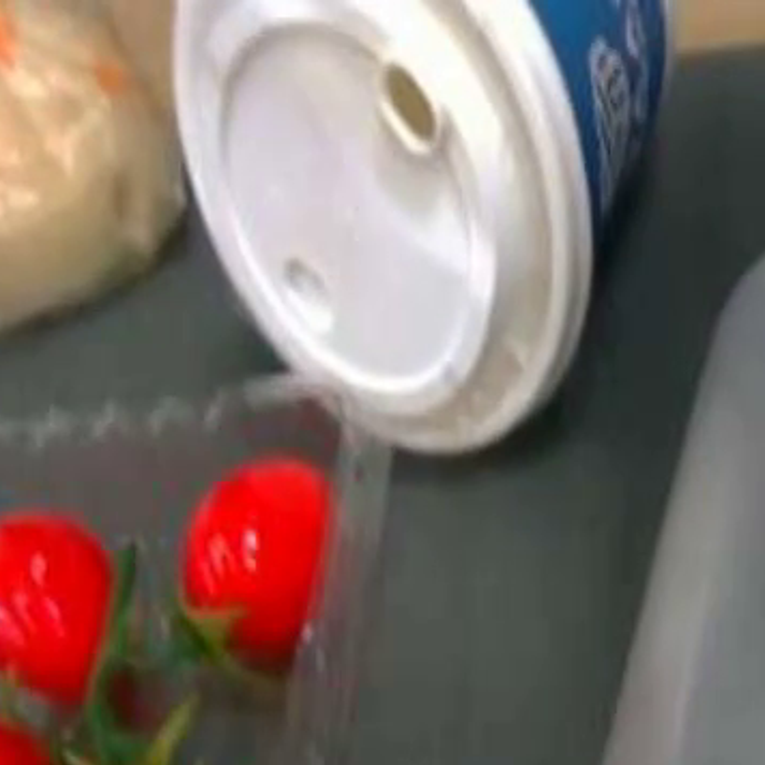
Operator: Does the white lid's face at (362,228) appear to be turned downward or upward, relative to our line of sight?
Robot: down
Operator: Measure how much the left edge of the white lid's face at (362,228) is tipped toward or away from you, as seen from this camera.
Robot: 31 degrees away
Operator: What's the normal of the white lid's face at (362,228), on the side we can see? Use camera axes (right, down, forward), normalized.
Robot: x=-0.48, y=0.42, z=-0.77
